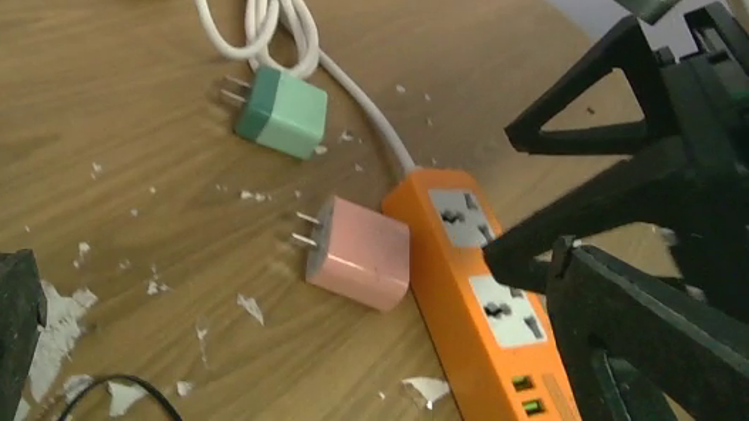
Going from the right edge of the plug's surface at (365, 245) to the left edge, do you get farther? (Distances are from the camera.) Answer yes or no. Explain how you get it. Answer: Normal (right, down, forward): x=0.47, y=-0.53, z=-0.71
Result: No
